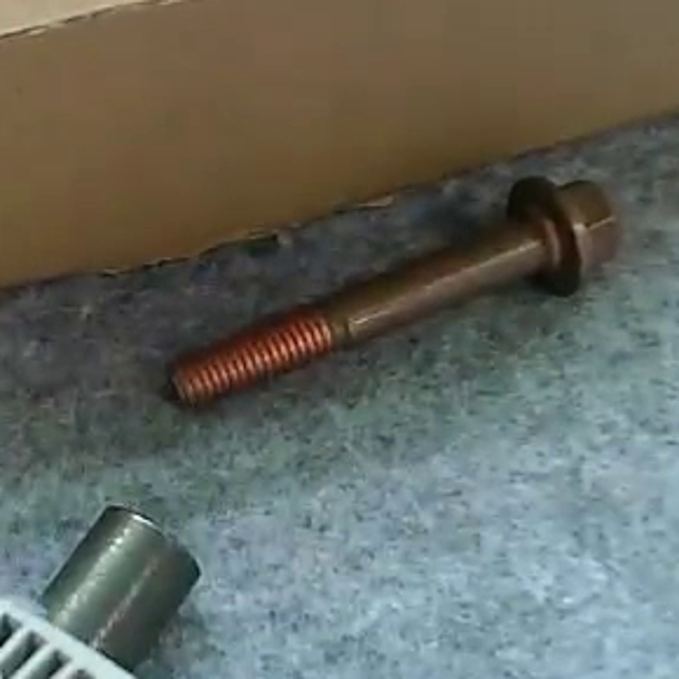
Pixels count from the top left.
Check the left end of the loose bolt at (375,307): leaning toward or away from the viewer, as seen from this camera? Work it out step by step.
Ends: left (171,390); right (613,211)
Axis, right to left (right, down, forward): x=-0.89, y=0.36, z=-0.28
Result: Toward the viewer.
